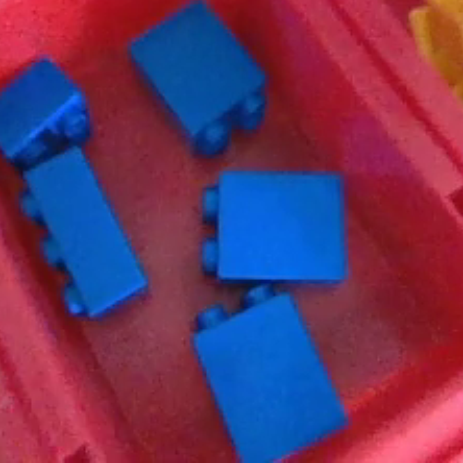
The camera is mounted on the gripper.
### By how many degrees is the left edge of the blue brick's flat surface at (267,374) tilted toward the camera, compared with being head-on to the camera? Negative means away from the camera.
4

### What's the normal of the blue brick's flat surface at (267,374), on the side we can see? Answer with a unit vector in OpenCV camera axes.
[0.03, -0.16, -0.99]

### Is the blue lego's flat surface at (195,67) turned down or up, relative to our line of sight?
Up.

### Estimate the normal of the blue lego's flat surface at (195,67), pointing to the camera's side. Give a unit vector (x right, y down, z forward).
[0.02, -0.14, -0.99]

